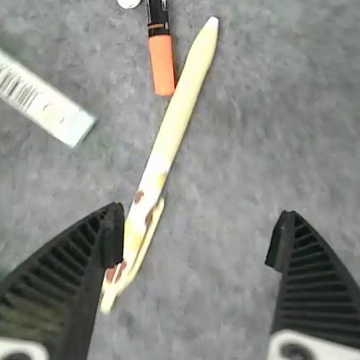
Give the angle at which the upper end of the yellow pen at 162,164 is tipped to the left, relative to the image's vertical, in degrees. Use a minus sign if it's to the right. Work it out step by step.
Ends: upper 212,16; lower 110,314
Result: -19
